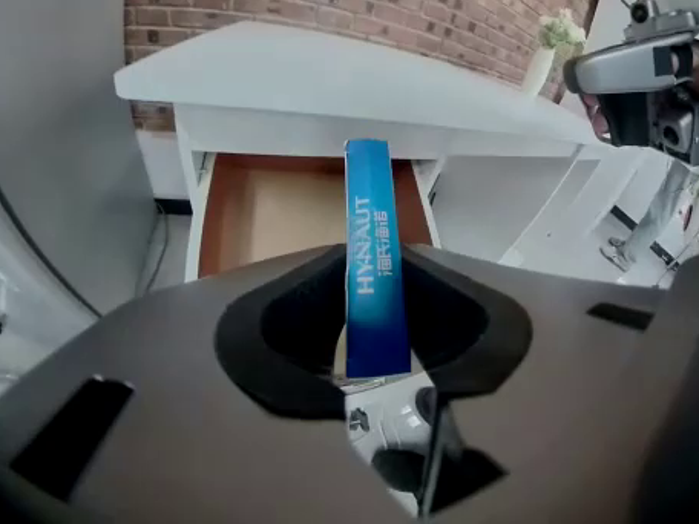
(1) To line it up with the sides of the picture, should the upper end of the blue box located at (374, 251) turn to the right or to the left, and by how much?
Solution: turn it right by 4°
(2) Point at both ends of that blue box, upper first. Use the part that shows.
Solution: (367, 140) and (383, 376)
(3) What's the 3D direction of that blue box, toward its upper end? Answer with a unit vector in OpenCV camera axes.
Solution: [-0.04, -1.00, -0.02]
